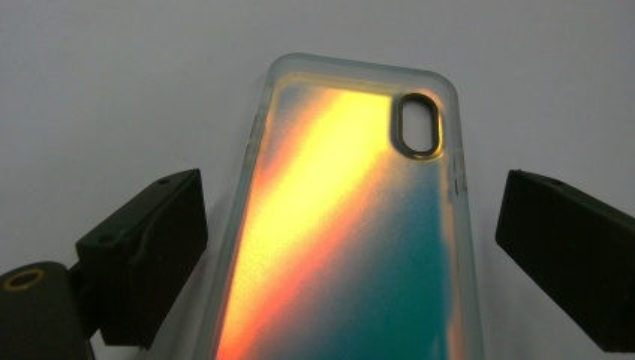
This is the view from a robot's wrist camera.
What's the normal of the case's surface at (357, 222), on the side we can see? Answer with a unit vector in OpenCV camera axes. x=0.09, y=-0.48, z=-0.87
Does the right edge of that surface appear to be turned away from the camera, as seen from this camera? Yes
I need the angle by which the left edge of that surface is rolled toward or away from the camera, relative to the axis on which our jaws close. 5 degrees toward
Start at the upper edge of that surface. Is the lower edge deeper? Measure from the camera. No
